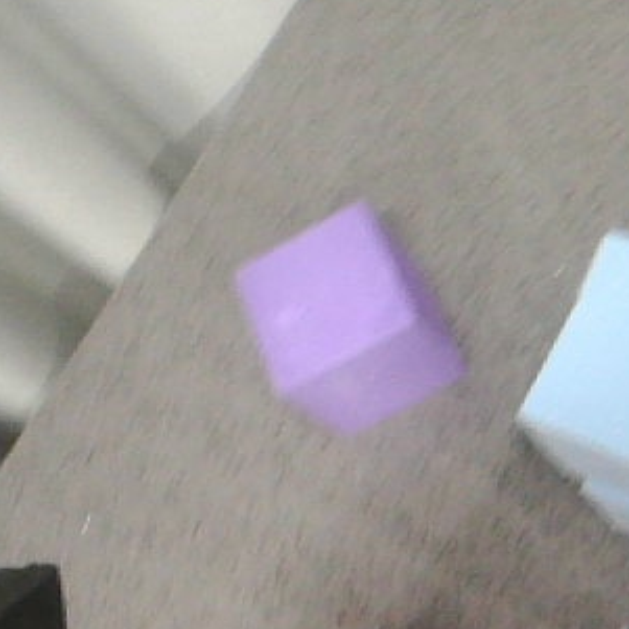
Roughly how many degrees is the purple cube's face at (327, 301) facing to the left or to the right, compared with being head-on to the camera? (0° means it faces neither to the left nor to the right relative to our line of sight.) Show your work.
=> Normal (right, down, forward): x=-0.42, y=-0.39, z=-0.82
Result: 27 degrees to the left
